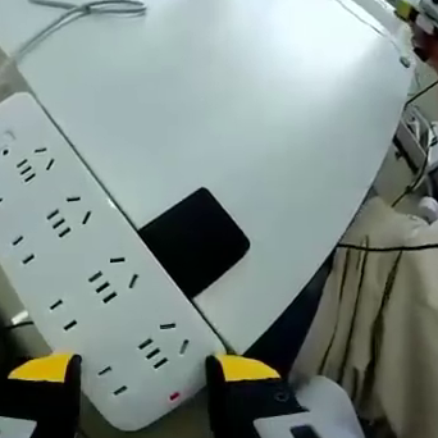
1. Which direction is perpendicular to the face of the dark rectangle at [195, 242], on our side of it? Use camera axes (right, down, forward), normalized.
(0.35, -0.36, -0.86)
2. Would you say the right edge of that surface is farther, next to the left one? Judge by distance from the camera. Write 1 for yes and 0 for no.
1
